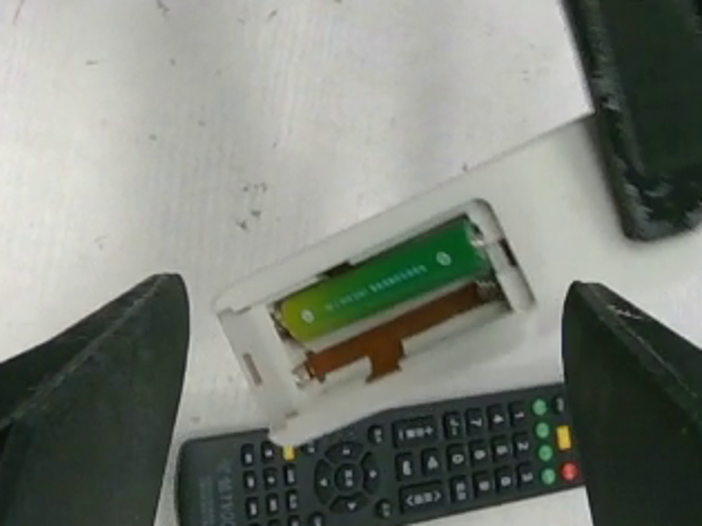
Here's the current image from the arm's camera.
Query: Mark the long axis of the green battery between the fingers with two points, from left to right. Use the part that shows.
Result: (282, 326) and (480, 242)
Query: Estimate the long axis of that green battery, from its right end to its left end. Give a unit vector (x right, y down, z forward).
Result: x=-0.85, y=0.37, z=0.36
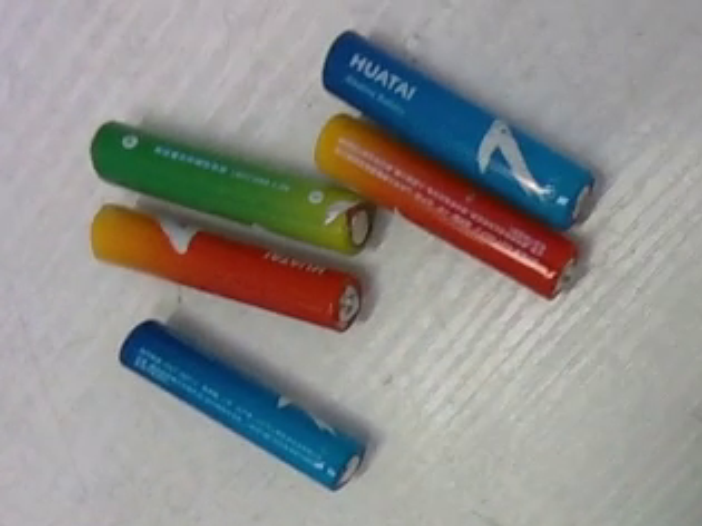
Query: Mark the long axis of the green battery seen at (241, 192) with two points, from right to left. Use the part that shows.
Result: (371, 229) and (91, 148)
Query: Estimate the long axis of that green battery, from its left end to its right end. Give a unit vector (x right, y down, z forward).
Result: x=0.89, y=0.22, z=-0.41
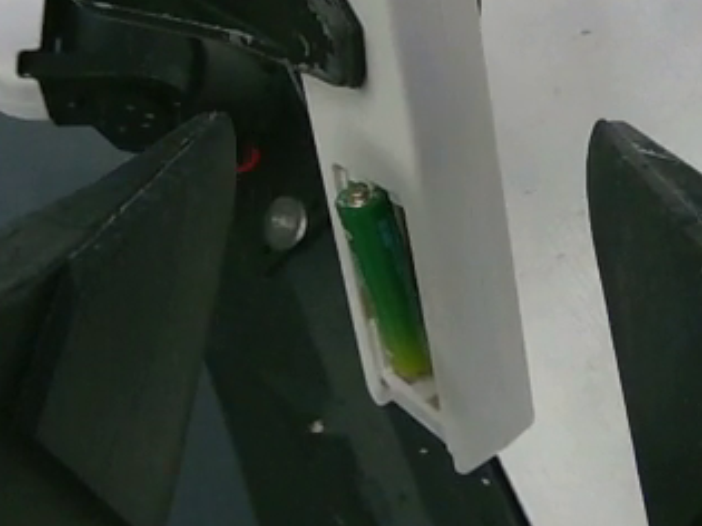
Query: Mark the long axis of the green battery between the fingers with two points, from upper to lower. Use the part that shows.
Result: (358, 181) and (416, 379)
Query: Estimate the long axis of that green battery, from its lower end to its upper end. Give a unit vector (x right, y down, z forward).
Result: x=-0.25, y=-0.80, z=-0.55
